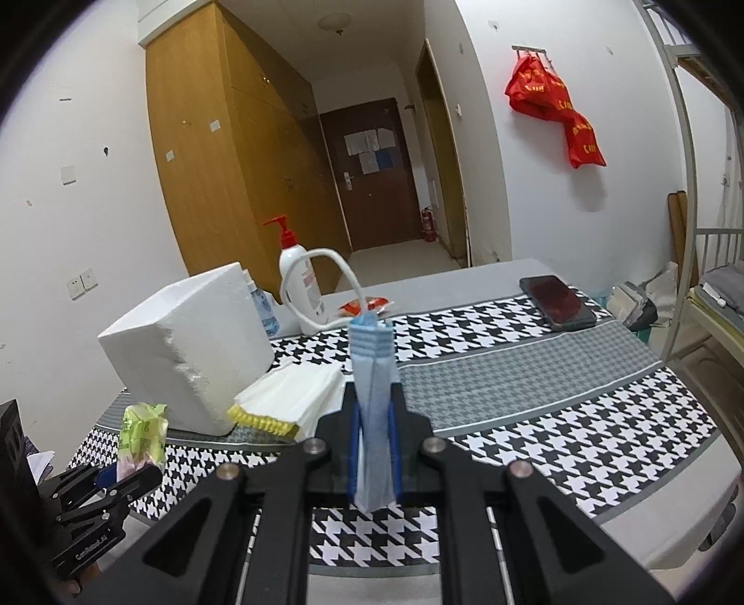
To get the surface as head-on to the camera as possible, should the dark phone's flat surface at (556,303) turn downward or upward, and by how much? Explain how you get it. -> Normal (right, down, forward): [-0.23, -0.88, -0.42]
Result: Turn it down by 62 degrees.
